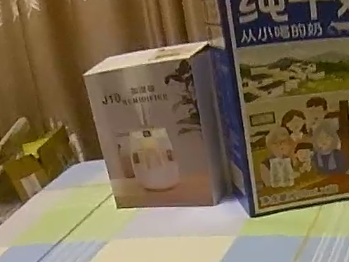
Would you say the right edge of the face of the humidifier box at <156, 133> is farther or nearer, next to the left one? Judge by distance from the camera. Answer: Nearer
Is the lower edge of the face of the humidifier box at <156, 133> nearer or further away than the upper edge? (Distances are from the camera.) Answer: Further away
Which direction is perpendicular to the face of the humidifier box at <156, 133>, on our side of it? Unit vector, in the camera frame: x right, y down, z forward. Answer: x=-0.39, y=0.30, z=-0.87
